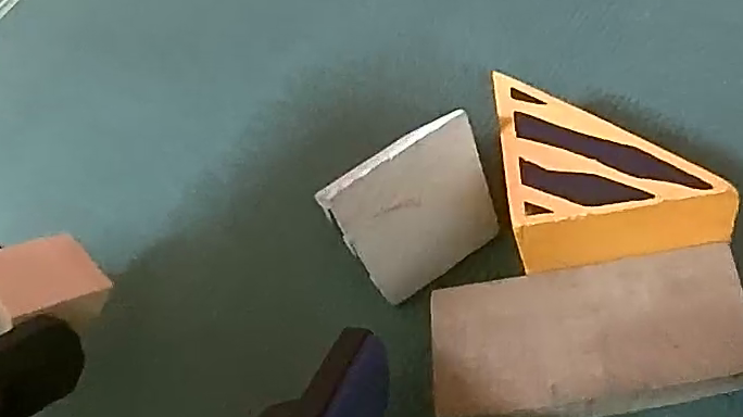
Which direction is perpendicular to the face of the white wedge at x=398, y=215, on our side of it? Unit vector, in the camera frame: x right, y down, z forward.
[0.43, 0.61, -0.67]

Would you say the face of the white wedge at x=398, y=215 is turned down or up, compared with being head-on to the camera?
Down

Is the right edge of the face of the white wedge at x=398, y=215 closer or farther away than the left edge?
Farther away

